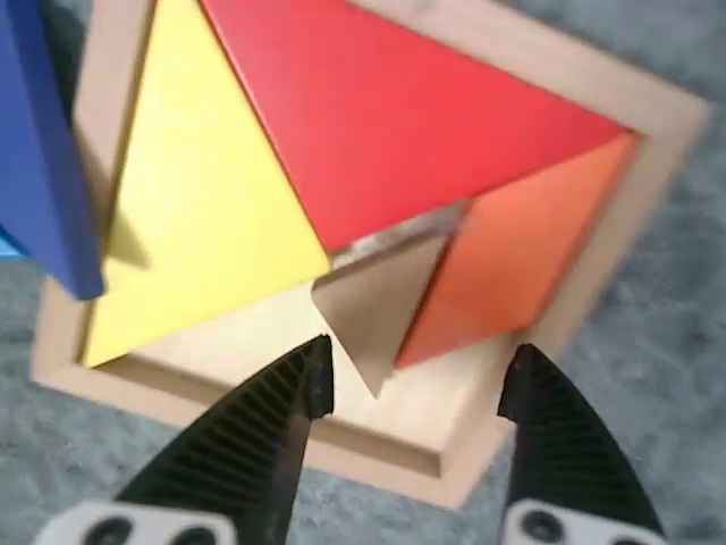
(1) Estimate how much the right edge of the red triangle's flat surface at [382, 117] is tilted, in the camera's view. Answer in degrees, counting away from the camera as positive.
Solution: 0
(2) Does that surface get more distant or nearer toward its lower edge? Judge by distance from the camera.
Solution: more distant
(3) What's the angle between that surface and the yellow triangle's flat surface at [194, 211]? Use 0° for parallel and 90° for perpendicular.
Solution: 2°
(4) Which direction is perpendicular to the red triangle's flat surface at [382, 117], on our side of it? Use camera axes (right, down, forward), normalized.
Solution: x=-0.03, y=0.46, z=-0.89
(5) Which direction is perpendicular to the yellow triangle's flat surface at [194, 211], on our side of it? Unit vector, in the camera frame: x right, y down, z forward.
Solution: x=-0.04, y=0.43, z=-0.90
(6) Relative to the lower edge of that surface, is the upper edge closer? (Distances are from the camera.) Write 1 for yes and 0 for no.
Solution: 1
